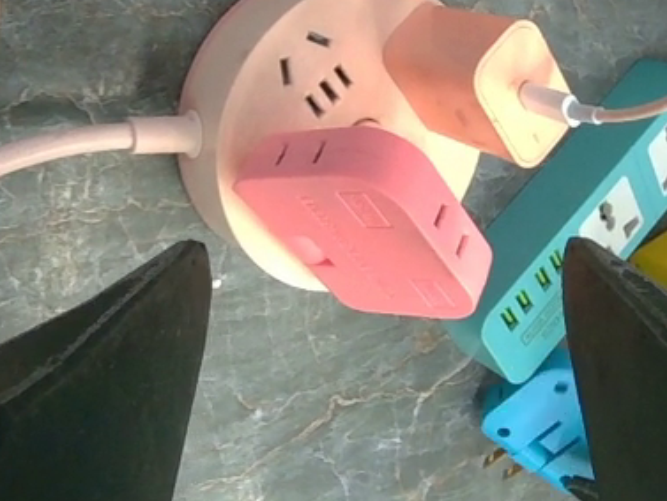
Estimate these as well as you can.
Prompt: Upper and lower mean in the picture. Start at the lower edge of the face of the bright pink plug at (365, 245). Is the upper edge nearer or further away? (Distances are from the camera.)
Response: nearer

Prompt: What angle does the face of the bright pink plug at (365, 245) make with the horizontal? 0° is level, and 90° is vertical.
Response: 66°

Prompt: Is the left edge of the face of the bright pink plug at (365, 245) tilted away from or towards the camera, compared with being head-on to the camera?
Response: away from the camera

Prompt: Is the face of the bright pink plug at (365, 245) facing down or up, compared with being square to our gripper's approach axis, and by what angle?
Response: 0°

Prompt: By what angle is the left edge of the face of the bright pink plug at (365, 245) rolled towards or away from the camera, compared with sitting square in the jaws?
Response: away from the camera by 23°

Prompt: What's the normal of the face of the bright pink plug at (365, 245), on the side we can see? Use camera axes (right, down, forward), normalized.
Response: x=-0.43, y=0.78, z=-0.46

